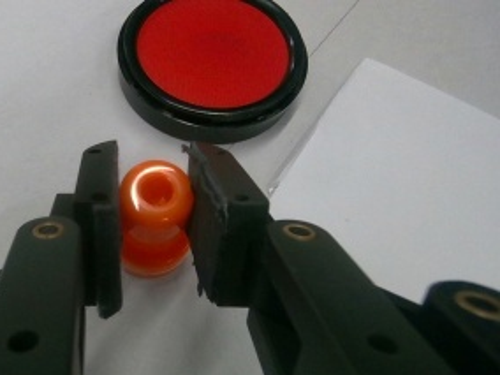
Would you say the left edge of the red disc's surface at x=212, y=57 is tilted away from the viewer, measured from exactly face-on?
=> Nope.
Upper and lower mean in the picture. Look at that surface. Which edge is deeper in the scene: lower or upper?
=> The upper edge.
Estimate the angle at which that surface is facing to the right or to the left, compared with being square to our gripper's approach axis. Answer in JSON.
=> {"direction": "none", "degrees": 0}
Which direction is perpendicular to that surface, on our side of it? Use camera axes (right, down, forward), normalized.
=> [0.28, -0.42, -0.86]
